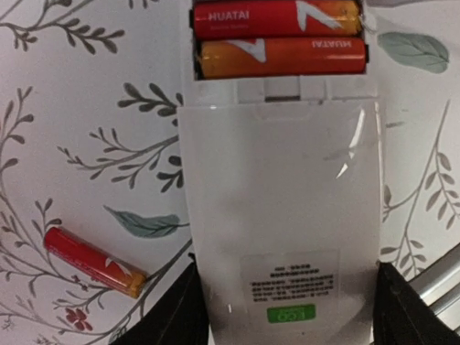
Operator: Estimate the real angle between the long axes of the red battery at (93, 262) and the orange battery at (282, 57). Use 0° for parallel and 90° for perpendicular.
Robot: 25°.
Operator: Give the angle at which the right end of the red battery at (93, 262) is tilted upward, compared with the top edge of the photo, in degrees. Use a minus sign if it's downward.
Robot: -29
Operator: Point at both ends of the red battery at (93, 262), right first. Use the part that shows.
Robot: (143, 287) and (45, 234)
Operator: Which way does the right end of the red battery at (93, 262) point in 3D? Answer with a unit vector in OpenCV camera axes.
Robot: [0.93, 0.38, -0.01]
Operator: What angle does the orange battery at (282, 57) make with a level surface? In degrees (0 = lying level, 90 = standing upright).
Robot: 2°.
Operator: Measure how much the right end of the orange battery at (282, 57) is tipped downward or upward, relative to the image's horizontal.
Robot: 1° upward.
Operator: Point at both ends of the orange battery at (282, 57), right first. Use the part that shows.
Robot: (366, 57) and (198, 60)
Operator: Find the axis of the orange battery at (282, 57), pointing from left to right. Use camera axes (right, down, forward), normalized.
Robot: [0.99, -0.03, -0.11]
